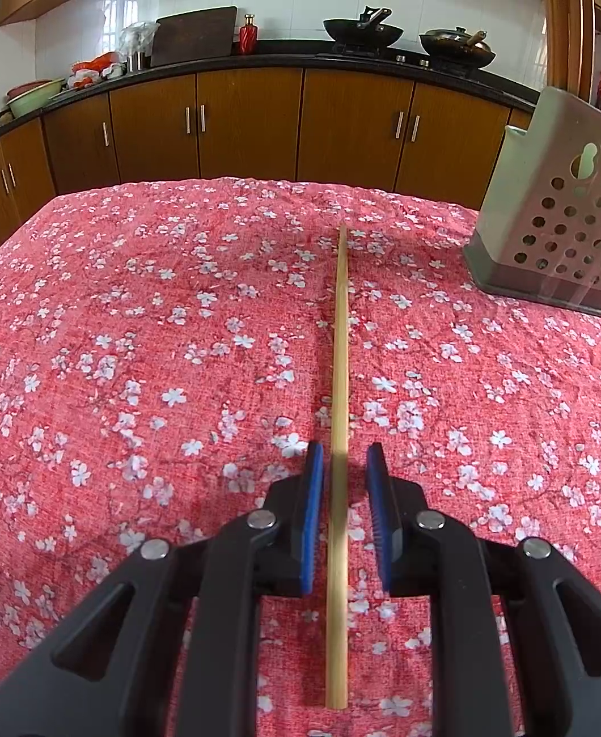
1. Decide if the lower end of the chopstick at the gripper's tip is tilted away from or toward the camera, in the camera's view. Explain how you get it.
Ends: lower (335, 709); upper (343, 225)
Axis, upper to lower (right, down, forward): x=-0.09, y=0.78, z=-0.62
Result: Toward.
